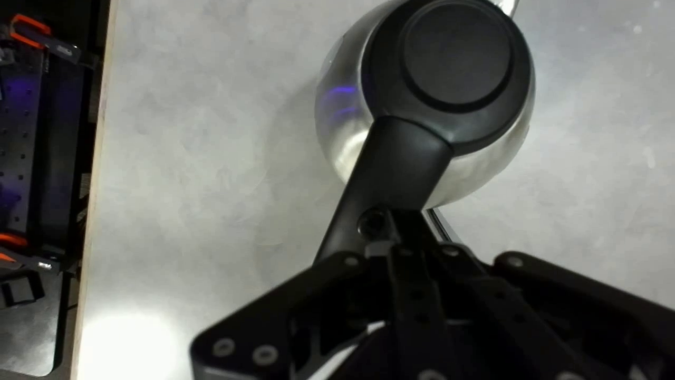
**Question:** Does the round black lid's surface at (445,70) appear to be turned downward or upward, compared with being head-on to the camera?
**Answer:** Up.

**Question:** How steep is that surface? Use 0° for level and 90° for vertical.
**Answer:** 10 degrees.

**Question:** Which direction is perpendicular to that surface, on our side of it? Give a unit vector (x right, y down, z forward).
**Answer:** x=-0.02, y=-0.10, z=-0.99

